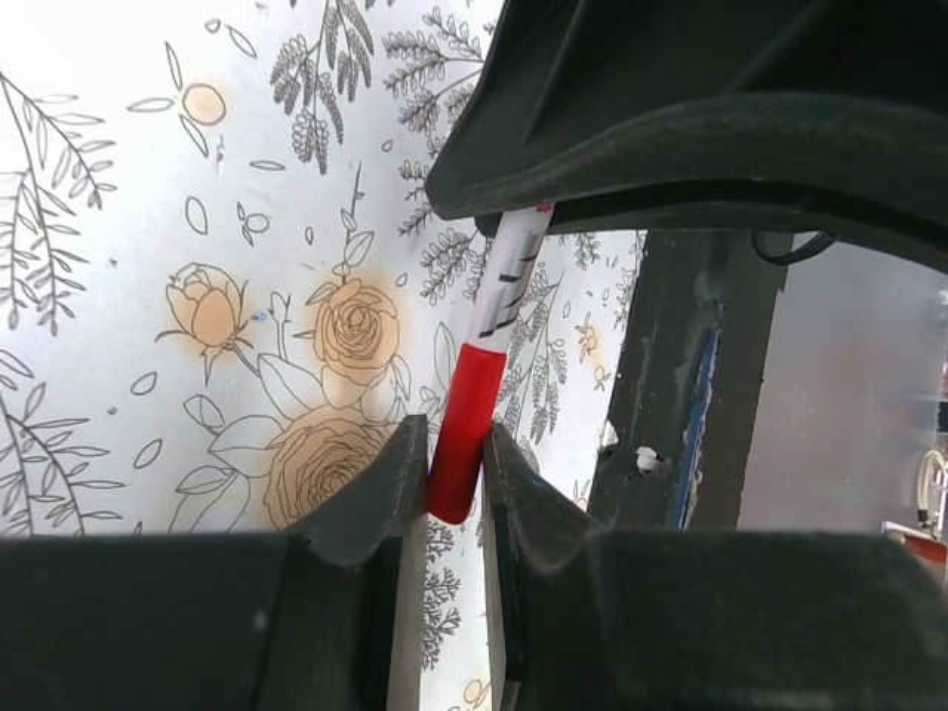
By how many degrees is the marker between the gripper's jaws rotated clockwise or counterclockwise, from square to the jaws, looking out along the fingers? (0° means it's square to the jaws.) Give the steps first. Ends: upper (x=526, y=198); lower (x=439, y=520)
Axis, lower to upper (right, down, forward): [0.26, -0.96, -0.13]
Fingers: [-0.01, -0.76, 0.65]
Result: clockwise by 19°
